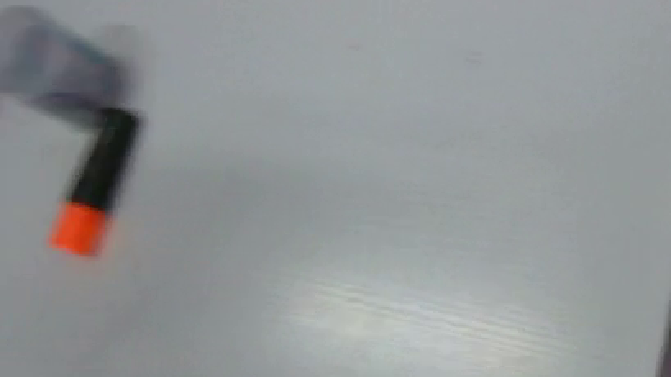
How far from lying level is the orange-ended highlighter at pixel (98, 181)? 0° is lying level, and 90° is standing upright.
2 degrees.
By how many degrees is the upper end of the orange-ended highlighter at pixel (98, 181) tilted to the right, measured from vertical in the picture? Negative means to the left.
22
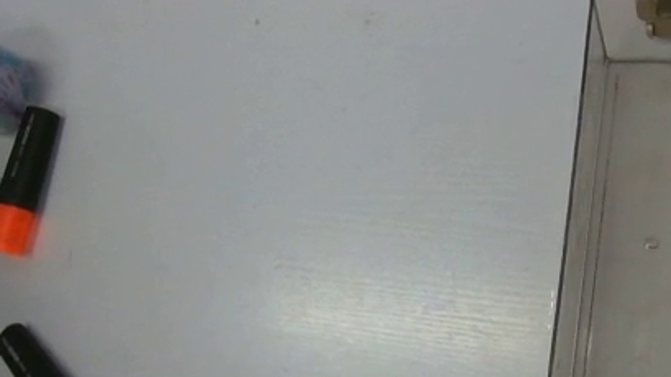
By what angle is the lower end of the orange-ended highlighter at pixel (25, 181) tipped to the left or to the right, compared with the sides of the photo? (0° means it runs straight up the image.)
13 degrees left.
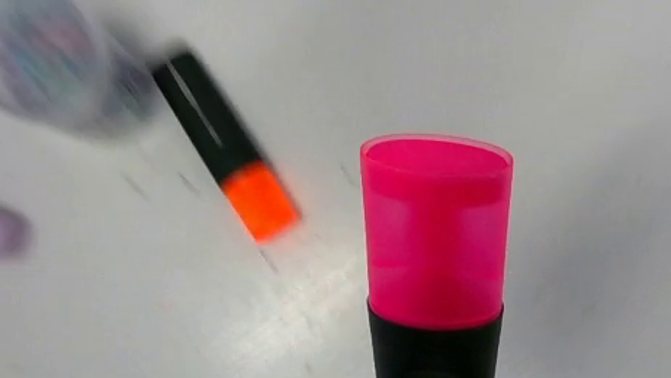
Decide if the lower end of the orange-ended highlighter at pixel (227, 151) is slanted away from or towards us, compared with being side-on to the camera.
Towards.
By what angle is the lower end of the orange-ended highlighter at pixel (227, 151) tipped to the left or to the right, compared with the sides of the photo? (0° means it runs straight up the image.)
33 degrees right.
